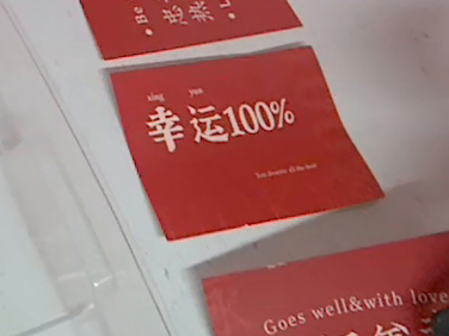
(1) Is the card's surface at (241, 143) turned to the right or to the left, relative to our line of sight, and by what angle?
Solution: 32 deg right
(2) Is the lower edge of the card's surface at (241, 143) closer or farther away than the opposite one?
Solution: closer
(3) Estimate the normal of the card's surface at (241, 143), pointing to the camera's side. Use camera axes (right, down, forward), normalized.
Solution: [0.47, -0.36, -0.80]
